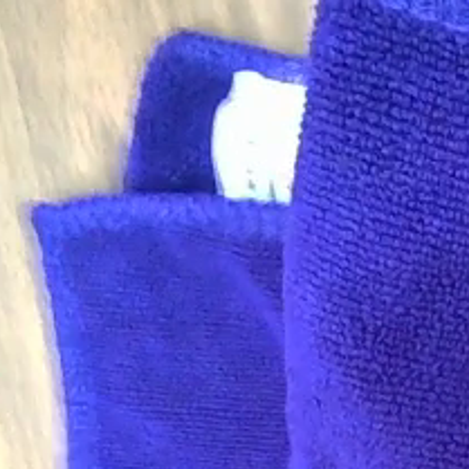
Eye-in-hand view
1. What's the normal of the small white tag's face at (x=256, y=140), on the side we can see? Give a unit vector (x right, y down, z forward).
[-0.49, 0.03, -0.87]
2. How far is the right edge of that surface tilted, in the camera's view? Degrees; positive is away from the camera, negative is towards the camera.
-28
